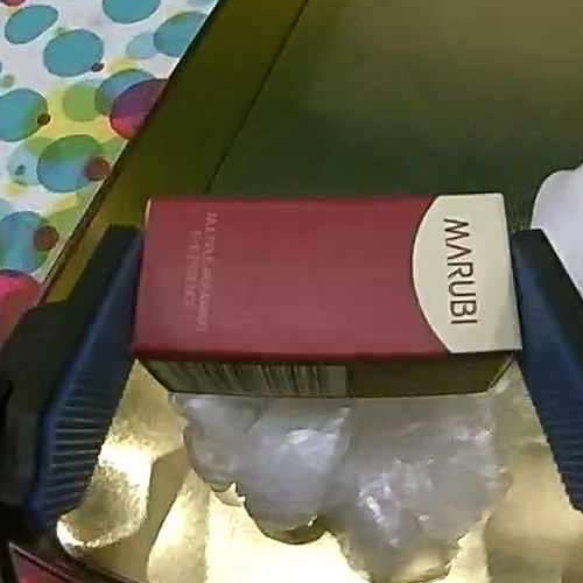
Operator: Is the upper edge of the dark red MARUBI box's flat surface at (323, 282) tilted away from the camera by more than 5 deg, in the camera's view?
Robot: Yes.
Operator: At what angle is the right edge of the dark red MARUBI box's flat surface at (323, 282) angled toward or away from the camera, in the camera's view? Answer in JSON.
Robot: {"direction": "toward", "degrees": 2}
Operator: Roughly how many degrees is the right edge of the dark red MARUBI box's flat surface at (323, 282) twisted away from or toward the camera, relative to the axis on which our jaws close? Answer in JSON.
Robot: {"direction": "toward", "degrees": 2}
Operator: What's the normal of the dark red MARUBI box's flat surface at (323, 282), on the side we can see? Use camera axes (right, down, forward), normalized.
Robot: (-0.07, -0.28, -0.96)
